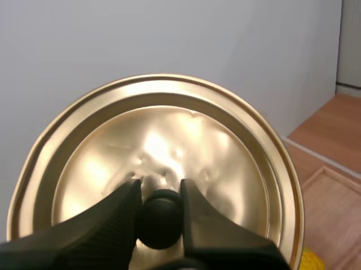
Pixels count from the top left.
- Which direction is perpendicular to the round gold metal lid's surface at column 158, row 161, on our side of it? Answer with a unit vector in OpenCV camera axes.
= x=-0.02, y=-0.10, z=-0.99
